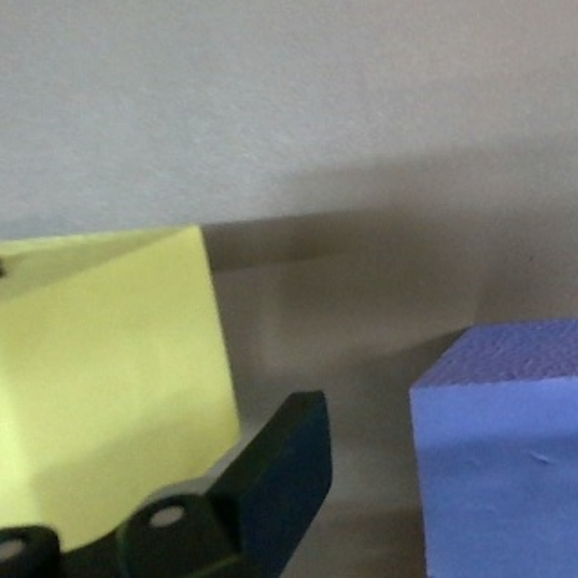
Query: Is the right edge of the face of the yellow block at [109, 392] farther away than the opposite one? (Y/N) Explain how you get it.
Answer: Normal (right, down, forward): x=0.81, y=-0.08, z=-0.58
Result: Y
